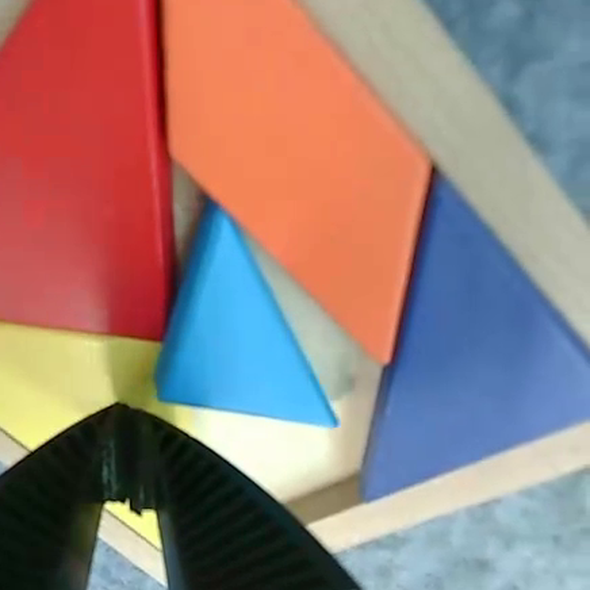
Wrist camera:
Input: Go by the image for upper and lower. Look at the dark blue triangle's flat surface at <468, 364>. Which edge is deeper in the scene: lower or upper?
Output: lower
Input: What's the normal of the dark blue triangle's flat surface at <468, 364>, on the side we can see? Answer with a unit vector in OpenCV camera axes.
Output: (-0.07, 0.54, -0.84)
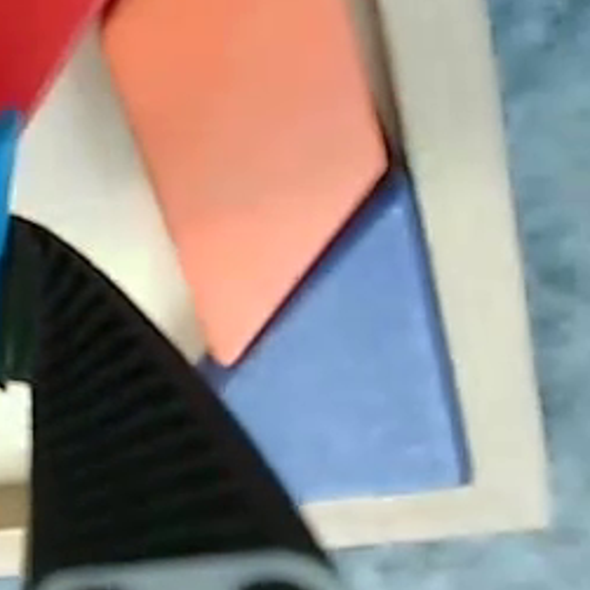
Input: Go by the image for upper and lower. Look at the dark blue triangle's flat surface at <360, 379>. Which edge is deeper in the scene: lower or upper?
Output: lower
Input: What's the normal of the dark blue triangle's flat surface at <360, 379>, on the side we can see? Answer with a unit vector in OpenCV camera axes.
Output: (0.13, 0.63, -0.76)
